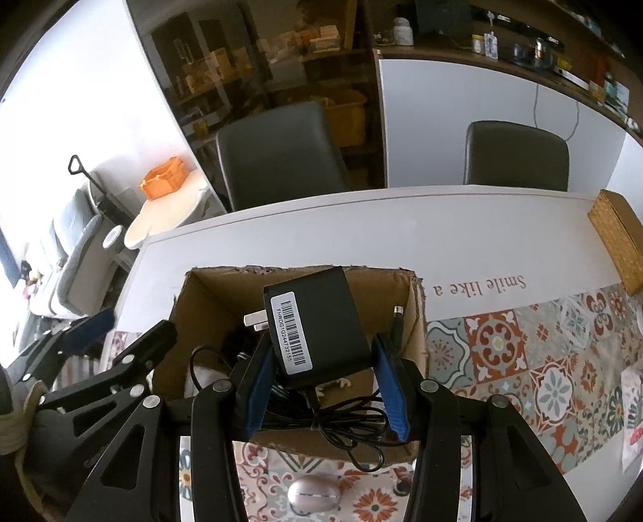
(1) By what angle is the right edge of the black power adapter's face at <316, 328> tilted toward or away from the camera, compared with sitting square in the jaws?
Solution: Toward by 6 deg
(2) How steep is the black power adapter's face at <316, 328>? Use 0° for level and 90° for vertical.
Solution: 9 deg
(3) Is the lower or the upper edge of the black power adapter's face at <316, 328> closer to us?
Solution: Lower
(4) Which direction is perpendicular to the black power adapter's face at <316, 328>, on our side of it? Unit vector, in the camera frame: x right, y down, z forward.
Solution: x=-0.12, y=-0.48, z=-0.87
